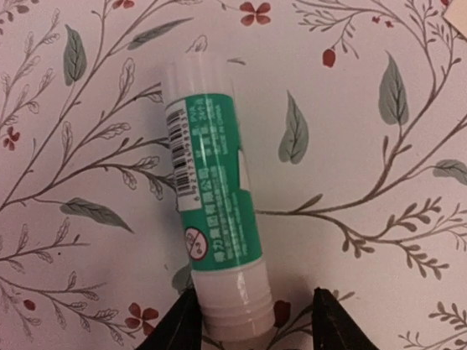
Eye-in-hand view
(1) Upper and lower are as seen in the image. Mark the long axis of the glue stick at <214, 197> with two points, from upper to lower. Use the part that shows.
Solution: <192, 53> and <243, 339>
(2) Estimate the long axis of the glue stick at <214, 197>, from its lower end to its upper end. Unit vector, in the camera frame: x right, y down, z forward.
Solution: x=-0.17, y=-0.98, z=0.03
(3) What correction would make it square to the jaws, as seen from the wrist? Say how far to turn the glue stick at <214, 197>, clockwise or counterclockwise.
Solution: turn it 11 deg CW
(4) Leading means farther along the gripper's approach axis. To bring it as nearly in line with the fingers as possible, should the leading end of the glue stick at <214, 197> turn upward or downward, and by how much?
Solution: turn it 60 deg down
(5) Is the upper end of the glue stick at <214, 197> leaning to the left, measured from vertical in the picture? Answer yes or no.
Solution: yes
